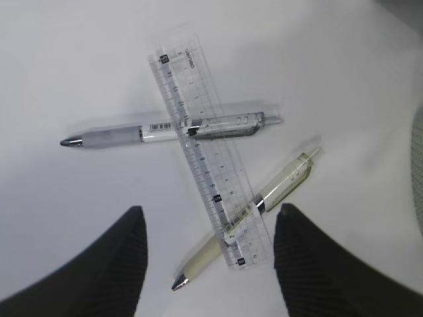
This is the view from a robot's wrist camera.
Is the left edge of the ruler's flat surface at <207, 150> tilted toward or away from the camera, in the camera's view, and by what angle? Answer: 1 degree toward
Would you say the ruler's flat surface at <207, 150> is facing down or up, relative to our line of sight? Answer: down
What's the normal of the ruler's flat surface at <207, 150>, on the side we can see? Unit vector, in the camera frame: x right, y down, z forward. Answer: x=0.03, y=0.19, z=-0.98
